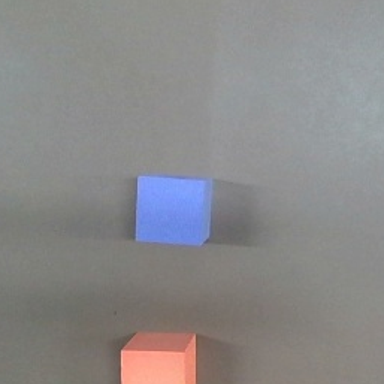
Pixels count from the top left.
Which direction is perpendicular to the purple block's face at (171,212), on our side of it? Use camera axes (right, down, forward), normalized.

[-0.19, 0.13, -0.97]

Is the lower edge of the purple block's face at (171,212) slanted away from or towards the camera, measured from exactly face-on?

Away from the camera.

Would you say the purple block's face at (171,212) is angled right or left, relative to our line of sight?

Left.

